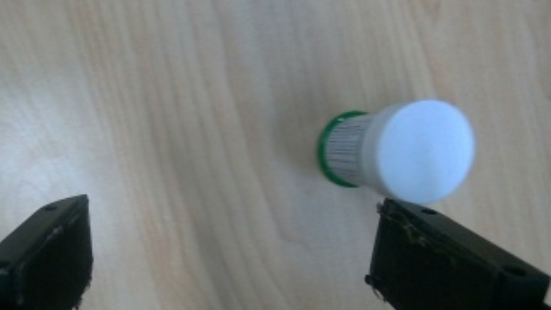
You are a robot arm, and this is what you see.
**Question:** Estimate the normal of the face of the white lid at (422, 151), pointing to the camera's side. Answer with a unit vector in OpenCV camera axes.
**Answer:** [0.33, -0.01, -0.95]

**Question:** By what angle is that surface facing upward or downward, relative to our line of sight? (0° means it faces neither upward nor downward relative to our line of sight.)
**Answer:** 0°

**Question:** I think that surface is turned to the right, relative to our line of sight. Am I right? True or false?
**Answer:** true

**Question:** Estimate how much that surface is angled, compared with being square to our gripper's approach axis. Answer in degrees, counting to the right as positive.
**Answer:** 6

